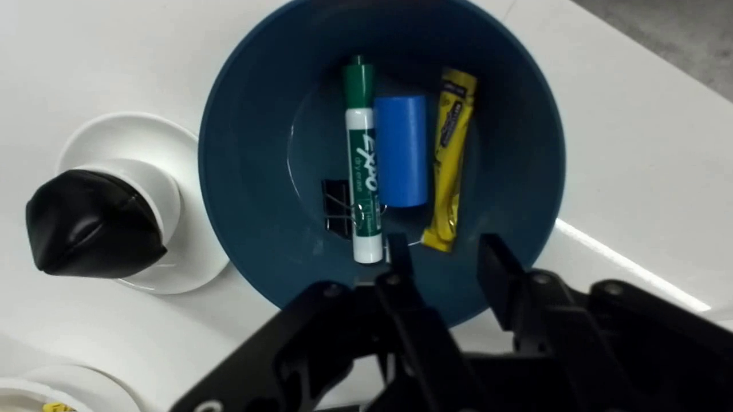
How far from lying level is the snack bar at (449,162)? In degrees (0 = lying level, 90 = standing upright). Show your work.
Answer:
Ends: upper (459,69); lower (440,251)
Axis, lower to upper (right, down, forward): (0.03, -0.93, -0.37)
Up: (-0.09, 0.29, -0.95)
Result: 4 degrees
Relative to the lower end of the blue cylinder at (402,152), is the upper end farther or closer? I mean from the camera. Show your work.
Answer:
Ends: upper (401,95); lower (404,208)
Axis, lower to upper (right, down, forward): (-0.05, -0.95, -0.30)
Result: closer
